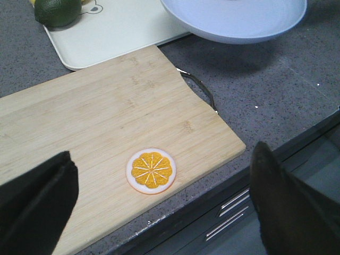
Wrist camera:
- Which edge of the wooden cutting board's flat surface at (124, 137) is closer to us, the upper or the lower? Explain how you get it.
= Normal (right, down, forward): [0.02, -0.57, -0.82]
Result: The lower edge
